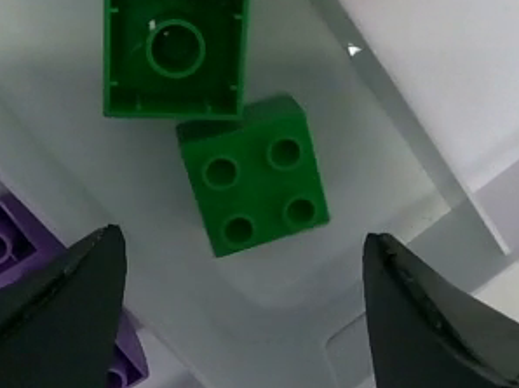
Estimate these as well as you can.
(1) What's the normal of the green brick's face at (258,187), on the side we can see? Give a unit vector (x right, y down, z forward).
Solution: x=0.10, y=0.35, z=-0.93
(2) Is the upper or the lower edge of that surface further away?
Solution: Lower.
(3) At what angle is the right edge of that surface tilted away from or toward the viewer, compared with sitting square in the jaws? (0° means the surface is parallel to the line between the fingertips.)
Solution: 7 degrees away.
